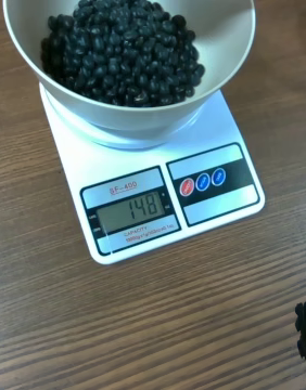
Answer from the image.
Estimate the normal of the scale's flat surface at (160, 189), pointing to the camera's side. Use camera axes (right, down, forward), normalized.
(0.16, -0.19, -0.97)

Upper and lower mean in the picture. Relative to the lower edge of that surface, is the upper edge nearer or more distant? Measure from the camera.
More distant

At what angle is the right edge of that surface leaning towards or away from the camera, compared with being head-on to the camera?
11° away from the camera

